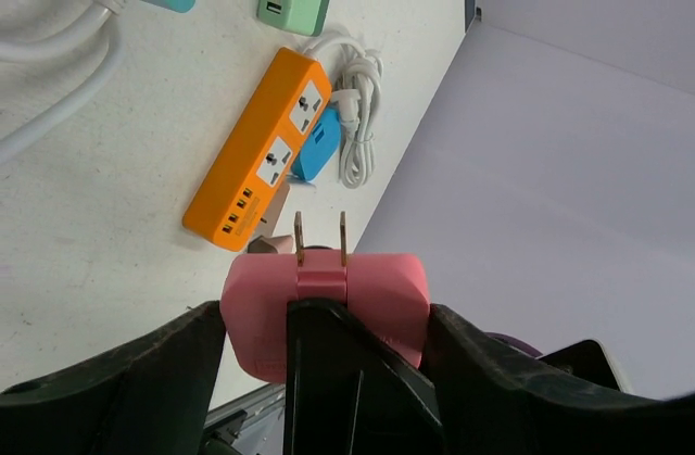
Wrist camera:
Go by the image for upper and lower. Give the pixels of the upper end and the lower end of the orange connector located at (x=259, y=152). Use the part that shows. (x=312, y=58) and (x=210, y=241)
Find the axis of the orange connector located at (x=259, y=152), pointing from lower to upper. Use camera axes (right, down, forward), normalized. [0.49, -0.87, 0.07]
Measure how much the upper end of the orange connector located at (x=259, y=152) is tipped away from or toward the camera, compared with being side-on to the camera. 7 degrees away
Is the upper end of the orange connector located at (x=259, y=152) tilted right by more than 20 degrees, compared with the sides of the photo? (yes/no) yes
